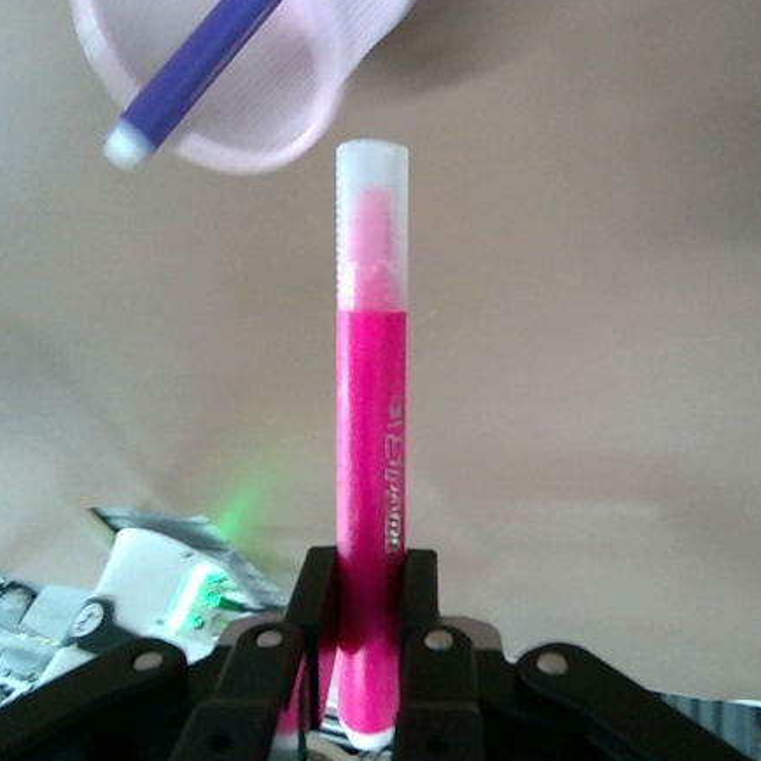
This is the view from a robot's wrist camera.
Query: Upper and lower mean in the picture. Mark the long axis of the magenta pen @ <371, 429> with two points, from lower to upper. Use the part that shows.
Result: <370, 748> and <372, 141>
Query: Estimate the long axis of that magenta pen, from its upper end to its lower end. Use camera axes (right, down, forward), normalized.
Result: x=0.00, y=0.99, z=0.10
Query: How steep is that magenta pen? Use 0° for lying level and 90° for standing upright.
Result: 42 degrees.
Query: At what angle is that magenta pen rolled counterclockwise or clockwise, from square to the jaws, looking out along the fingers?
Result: 1 degree clockwise.
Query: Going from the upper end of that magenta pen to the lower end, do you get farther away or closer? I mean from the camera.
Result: Farther away.
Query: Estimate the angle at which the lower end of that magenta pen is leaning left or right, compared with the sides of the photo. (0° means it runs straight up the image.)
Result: 0 degrees.
